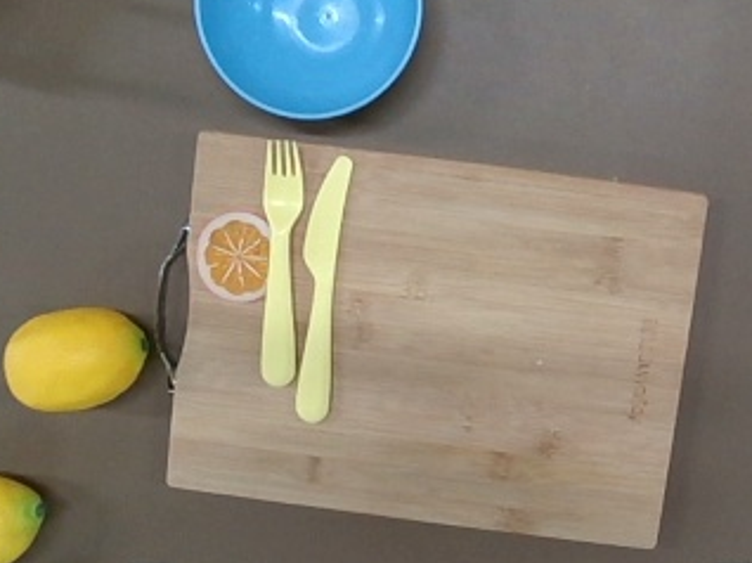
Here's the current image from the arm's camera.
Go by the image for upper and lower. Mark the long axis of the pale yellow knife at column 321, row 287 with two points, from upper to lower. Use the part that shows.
column 331, row 155 and column 312, row 422
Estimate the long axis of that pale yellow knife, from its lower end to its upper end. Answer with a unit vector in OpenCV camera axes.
x=0.07, y=-0.99, z=-0.16
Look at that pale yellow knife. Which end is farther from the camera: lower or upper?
the lower end
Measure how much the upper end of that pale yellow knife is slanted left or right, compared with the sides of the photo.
right by 4 deg
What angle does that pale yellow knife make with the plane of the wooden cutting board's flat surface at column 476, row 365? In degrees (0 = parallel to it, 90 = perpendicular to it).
0 deg
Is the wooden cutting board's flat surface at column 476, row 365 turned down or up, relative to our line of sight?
down
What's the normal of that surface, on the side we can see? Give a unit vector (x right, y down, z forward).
x=-0.16, y=0.15, z=-0.98
